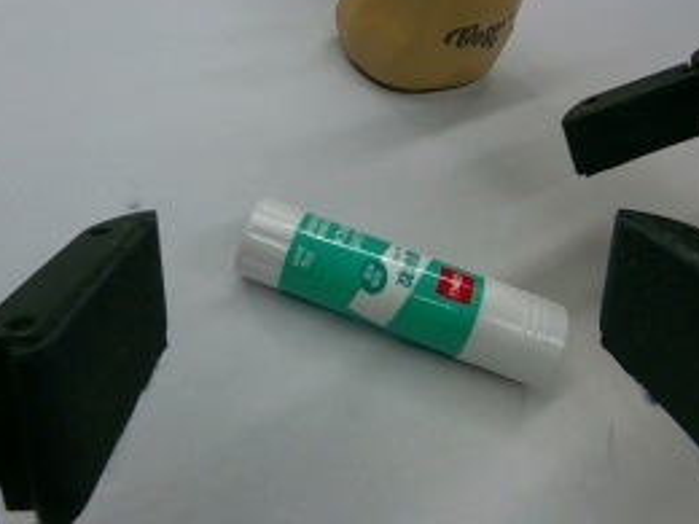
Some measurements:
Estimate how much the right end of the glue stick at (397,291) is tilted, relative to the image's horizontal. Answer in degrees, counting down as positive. 20
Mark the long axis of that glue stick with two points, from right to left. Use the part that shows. (561,351) and (244,234)
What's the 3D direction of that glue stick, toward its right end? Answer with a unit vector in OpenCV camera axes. x=0.94, y=0.34, z=-0.04
